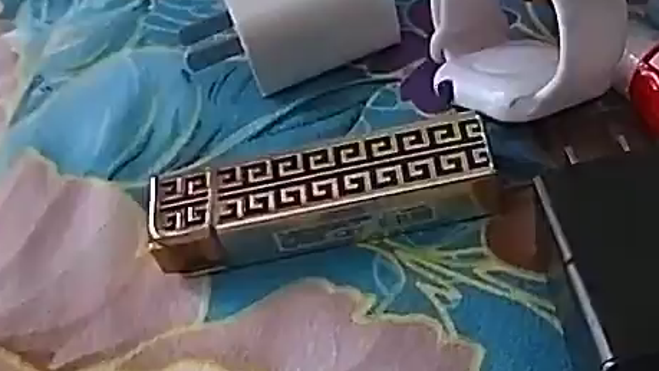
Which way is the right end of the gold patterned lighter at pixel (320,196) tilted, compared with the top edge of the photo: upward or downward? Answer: up
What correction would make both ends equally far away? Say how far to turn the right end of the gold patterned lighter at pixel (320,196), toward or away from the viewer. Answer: turn it 6 deg away from the viewer
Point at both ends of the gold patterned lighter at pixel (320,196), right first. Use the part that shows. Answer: (494,155) and (147,237)
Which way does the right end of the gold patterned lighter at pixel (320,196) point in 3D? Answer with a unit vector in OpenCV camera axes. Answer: x=0.97, y=-0.23, z=-0.09
